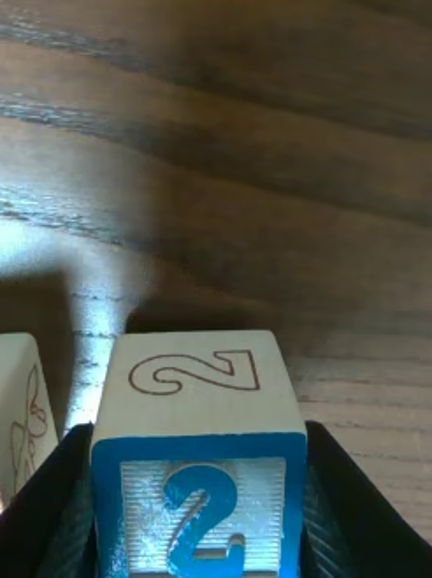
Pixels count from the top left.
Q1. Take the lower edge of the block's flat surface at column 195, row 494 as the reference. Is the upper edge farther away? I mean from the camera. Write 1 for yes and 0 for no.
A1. 0

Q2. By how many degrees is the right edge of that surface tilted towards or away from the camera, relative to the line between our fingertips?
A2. 2 deg away from the camera

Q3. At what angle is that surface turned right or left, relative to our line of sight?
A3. 3 deg right

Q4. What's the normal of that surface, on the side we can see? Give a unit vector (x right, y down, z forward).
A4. [0.07, 0.33, -0.94]

